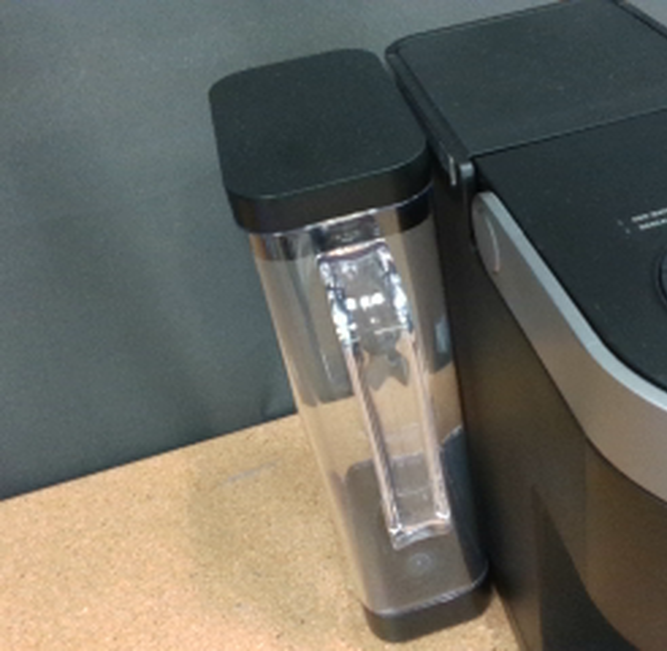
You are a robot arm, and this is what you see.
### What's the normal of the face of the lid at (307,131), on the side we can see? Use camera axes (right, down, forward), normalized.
x=-0.19, y=-0.75, z=-0.63

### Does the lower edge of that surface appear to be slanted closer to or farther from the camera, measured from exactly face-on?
closer

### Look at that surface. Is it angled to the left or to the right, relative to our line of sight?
left

